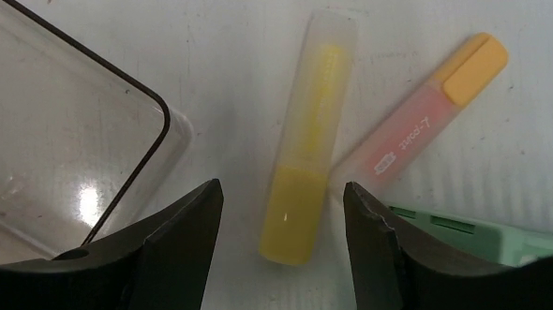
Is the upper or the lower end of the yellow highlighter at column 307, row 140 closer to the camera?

The lower end.

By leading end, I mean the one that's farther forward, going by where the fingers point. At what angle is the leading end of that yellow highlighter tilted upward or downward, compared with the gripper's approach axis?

Upward by 28°.

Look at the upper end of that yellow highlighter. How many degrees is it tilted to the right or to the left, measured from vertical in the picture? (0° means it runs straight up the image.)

To the right by 11°.

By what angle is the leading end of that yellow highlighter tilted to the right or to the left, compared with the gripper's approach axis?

To the right by 12°.

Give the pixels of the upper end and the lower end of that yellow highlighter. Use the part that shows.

column 333, row 13 and column 282, row 263

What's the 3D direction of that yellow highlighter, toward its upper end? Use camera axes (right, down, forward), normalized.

(0.21, -0.96, 0.17)

